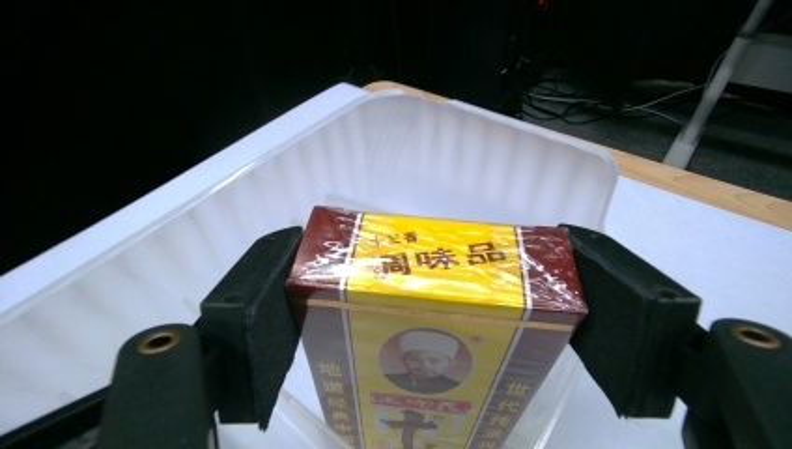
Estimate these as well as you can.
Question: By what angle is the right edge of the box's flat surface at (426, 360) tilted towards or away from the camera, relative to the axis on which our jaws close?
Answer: towards the camera by 6 degrees

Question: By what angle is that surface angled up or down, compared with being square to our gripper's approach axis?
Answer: down by 25 degrees

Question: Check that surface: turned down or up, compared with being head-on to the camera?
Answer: down

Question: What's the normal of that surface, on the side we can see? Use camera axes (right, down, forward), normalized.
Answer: x=-0.10, y=0.67, z=-0.73

